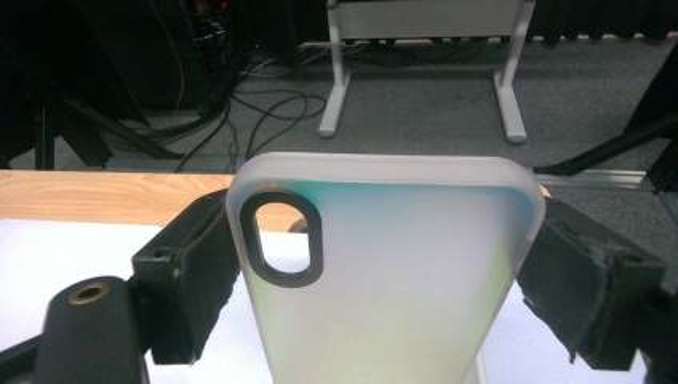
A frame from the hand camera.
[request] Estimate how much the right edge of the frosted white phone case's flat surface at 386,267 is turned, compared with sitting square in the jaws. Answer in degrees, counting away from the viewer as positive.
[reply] -3
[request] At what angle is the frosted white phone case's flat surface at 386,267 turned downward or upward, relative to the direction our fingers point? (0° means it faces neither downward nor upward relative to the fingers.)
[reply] 15° downward
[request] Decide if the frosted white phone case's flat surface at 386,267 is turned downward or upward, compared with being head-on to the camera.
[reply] downward
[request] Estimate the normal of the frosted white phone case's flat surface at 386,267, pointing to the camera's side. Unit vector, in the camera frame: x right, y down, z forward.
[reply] x=-0.05, y=0.54, z=-0.84
